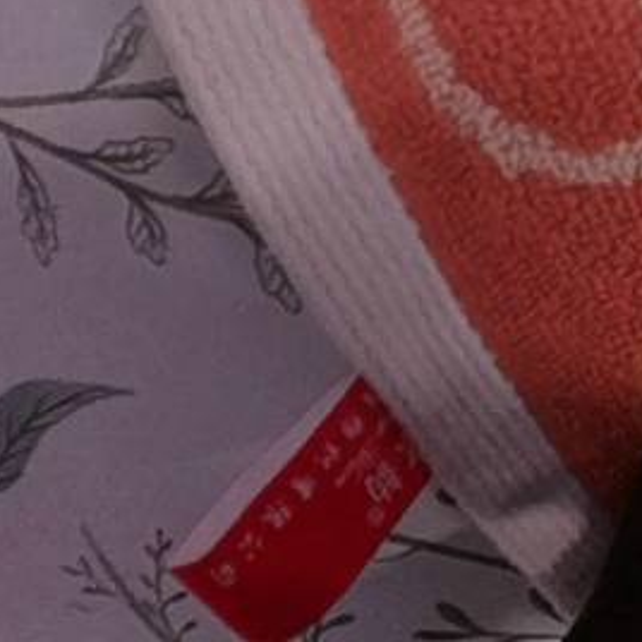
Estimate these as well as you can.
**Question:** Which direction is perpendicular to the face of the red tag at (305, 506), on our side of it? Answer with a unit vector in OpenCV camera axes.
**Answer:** x=-0.02, y=0.31, z=-0.95

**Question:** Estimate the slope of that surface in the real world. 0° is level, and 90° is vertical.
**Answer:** 5 degrees

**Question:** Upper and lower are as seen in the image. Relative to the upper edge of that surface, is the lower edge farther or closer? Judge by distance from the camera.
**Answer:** farther

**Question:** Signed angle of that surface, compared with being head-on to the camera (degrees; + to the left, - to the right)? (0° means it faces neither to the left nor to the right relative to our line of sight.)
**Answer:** 2

